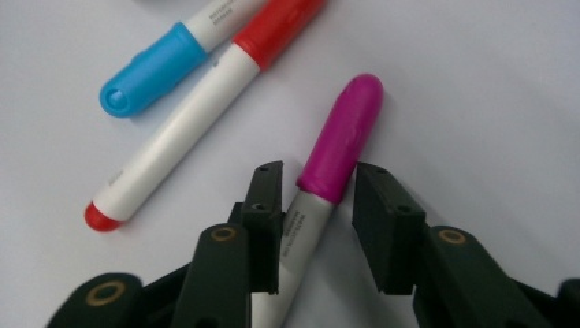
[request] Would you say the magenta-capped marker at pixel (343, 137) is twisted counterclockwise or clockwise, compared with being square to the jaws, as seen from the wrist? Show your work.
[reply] Ends: upper (370, 74); lower (317, 196)
Axis, lower to upper (right, down, forward): (0.41, -0.91, 0.06)
Fingers: (-0.01, -0.31, 0.95)
Result: Clockwise
